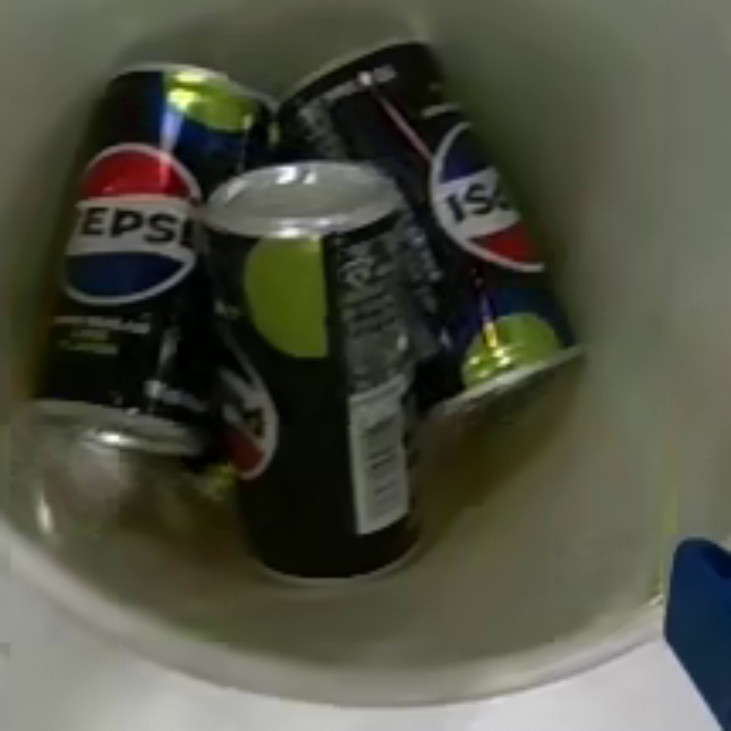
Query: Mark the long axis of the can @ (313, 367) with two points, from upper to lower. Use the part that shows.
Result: (299, 163) and (328, 578)
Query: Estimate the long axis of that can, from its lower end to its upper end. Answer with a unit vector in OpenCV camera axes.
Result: [-0.06, -0.97, -0.25]
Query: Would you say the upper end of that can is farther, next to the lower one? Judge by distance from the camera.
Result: no
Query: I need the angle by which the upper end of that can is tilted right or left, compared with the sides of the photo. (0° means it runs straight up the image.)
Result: left by 4°
